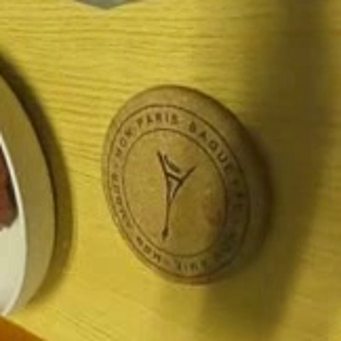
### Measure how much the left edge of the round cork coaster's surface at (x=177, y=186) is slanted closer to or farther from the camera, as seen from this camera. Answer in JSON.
{"direction": "farther", "degrees": 48}

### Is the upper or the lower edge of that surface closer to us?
upper

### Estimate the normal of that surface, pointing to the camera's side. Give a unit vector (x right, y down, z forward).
(-0.72, 0.27, -0.64)

